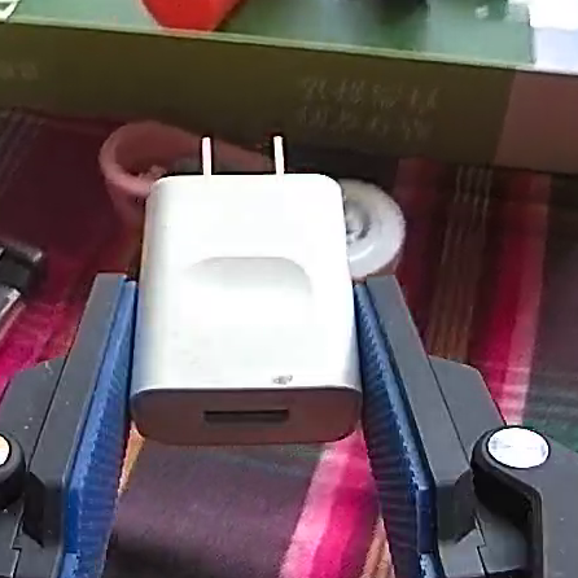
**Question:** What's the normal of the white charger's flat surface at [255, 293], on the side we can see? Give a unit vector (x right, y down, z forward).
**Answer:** [0.02, -0.54, -0.84]

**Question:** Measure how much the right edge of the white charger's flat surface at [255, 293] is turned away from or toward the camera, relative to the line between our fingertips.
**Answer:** 2° toward

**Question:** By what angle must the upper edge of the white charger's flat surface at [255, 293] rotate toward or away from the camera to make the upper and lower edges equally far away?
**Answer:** Turn it 32° toward the camera

